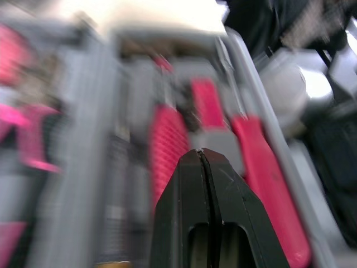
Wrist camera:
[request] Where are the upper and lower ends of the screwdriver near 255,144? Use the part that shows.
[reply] 215,39 and 300,267
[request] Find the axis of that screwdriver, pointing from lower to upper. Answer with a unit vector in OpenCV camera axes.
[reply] [-0.09, -0.79, 0.61]
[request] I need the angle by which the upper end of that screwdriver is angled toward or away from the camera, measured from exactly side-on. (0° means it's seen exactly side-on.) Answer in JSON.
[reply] {"direction": "away", "degrees": 40}
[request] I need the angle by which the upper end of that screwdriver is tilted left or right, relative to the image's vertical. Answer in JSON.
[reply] {"direction": "left", "degrees": 20}
